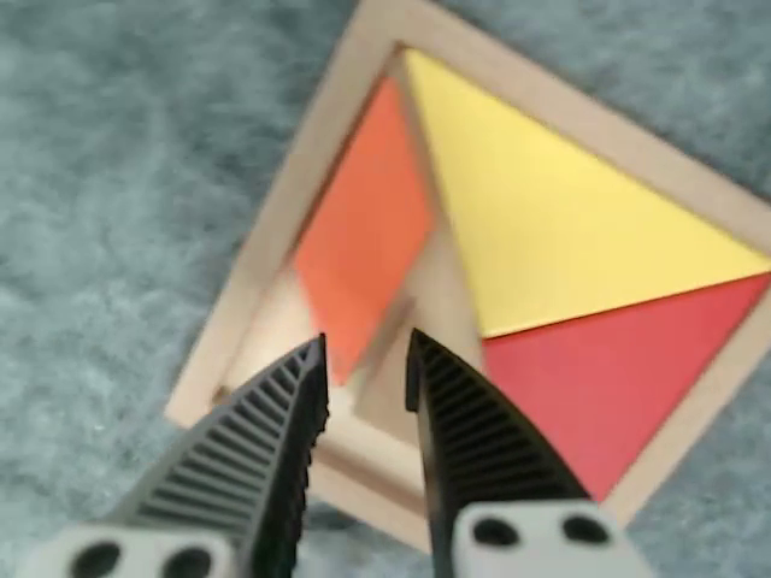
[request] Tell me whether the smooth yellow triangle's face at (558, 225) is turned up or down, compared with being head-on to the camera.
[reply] Down
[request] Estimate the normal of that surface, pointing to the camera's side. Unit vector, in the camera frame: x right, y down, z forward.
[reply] (-0.11, 0.28, -0.95)
